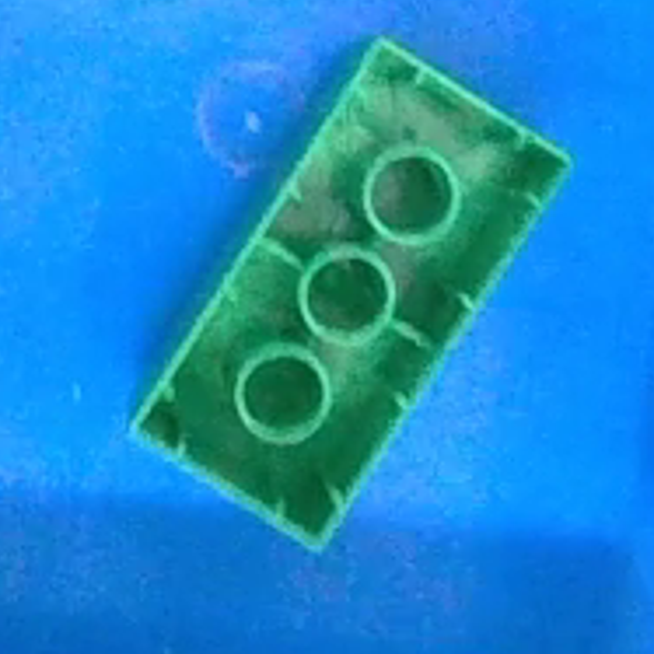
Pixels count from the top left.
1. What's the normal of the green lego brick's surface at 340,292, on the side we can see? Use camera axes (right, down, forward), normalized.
[0.10, 0.05, -0.99]
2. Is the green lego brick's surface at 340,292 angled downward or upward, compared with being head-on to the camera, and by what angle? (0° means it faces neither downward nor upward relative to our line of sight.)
downward by 1 deg
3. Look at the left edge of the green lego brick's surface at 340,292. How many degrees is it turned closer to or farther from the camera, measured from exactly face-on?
closer to the camera by 7 deg
